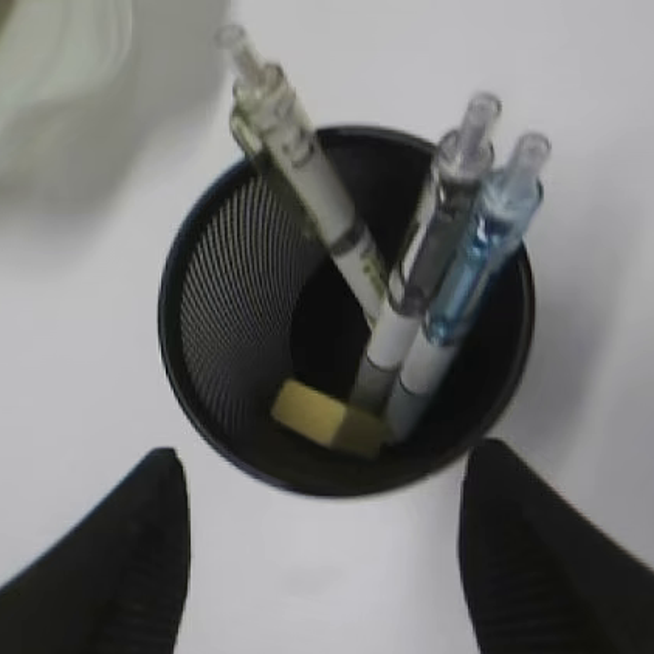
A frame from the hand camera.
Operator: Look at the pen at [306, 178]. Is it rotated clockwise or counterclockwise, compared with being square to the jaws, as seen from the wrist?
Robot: CCW.
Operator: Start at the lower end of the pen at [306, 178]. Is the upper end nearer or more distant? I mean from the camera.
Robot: Nearer.
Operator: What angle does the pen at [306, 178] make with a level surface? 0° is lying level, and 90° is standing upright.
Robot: 60°.
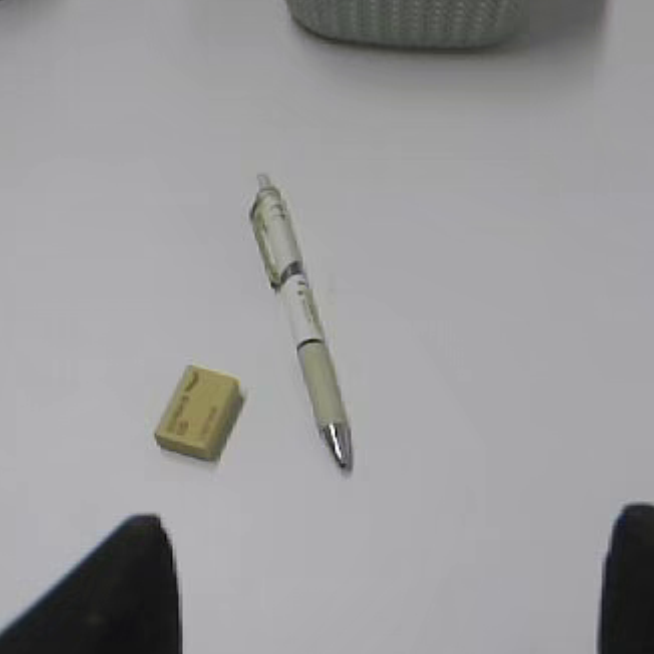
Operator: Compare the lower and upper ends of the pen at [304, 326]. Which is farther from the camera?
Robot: Upper.
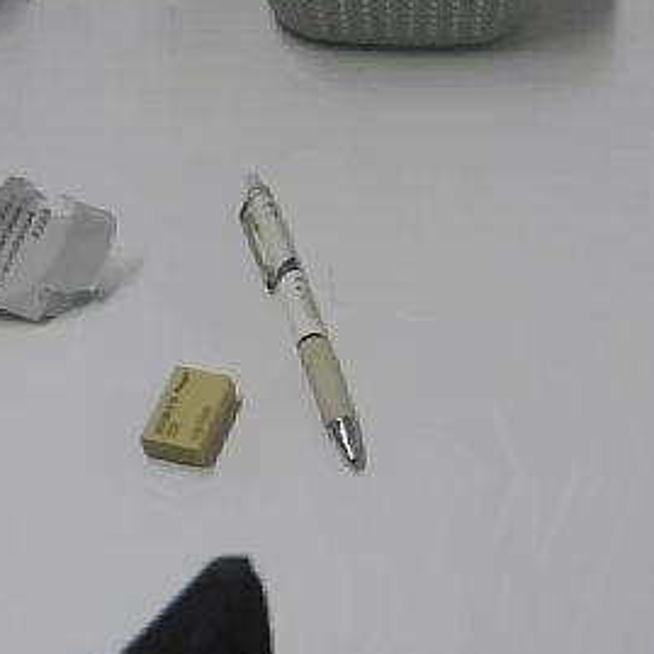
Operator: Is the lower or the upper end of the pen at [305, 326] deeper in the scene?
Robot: Upper.
